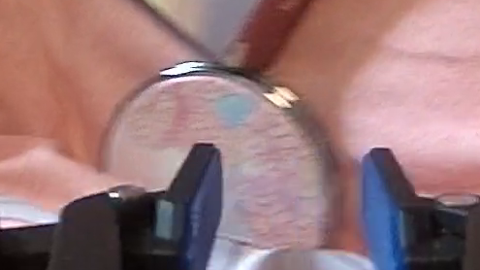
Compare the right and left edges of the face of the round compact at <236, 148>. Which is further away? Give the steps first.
Normal (right, down, forward): [-0.40, 0.00, -0.91]
Result: left
